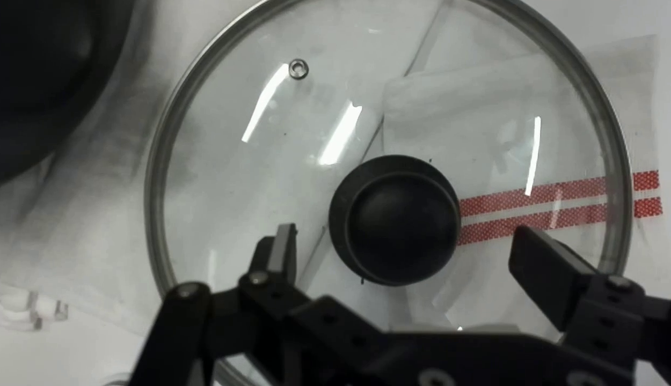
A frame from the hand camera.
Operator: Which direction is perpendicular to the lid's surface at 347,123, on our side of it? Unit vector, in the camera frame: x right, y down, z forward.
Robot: (0.03, 0.07, -1.00)
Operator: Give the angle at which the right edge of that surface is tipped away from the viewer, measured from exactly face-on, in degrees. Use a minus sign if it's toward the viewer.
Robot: 3
